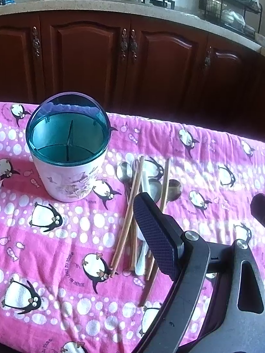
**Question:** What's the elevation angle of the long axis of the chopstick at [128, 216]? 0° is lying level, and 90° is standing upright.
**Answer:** 1 deg

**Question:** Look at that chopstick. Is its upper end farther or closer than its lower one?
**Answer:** farther

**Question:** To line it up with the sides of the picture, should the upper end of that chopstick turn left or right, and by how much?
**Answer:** turn it left by 14 deg

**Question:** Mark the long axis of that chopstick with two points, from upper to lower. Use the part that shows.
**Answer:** [140, 155] and [111, 275]

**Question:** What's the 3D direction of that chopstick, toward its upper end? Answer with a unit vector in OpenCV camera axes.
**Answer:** [0.15, -0.75, 0.64]

